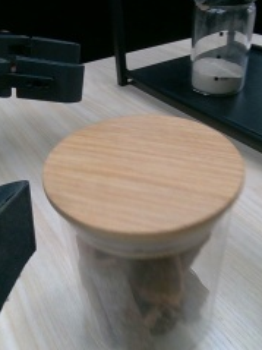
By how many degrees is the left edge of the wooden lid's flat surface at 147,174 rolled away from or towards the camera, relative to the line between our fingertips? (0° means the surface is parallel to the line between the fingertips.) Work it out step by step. Normal (right, down, forward): x=-0.04, y=-0.77, z=-0.63
Line between the fingertips: x=1.00, y=0.01, z=-0.01
Result: Away by 2°
